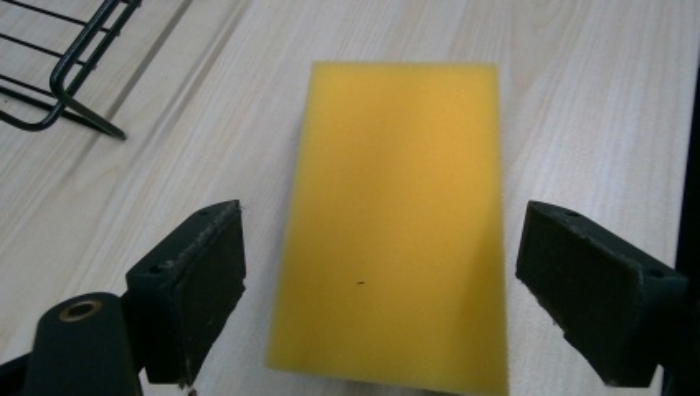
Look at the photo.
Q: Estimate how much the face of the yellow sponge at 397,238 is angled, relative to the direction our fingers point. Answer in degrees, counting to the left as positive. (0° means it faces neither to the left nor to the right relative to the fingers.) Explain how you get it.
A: Normal (right, down, forward): (-0.09, -0.32, -0.94)
Fingers: (0.00, -0.30, 0.95)
Result: 7
